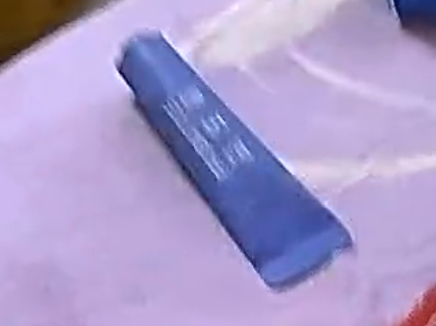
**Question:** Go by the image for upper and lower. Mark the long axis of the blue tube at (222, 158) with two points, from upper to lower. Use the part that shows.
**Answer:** (127, 40) and (318, 275)

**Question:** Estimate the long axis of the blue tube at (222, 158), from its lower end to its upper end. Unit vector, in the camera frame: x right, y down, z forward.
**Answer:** x=-0.52, y=-0.64, z=0.56

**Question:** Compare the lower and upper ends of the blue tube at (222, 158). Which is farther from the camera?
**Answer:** upper

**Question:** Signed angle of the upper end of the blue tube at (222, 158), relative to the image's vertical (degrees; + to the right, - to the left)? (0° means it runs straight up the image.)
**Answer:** -39

